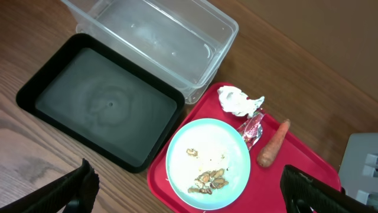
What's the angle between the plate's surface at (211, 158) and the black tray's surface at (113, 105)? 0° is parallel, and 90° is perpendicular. 1 deg
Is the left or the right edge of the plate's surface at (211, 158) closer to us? the left edge
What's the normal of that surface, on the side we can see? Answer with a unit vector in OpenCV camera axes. [0.19, -0.24, -0.95]
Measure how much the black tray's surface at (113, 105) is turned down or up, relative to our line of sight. up by 15 deg
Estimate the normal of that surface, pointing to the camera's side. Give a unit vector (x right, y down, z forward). [0.20, -0.25, -0.95]
